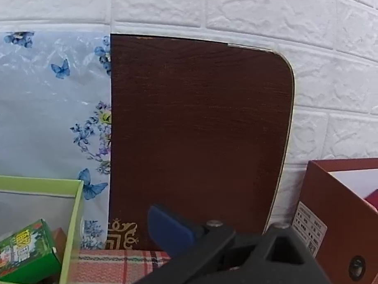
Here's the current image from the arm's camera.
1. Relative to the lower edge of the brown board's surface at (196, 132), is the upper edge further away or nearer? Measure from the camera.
nearer
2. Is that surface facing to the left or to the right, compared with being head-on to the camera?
right
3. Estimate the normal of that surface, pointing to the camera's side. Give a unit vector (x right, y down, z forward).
(0.23, 0.29, -0.93)
